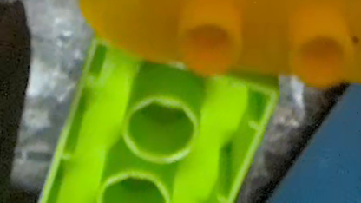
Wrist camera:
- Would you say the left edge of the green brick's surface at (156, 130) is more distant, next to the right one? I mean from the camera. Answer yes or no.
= yes
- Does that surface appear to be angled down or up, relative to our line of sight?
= down
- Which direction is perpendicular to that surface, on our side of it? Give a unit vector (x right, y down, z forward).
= (-0.08, 0.70, -0.70)
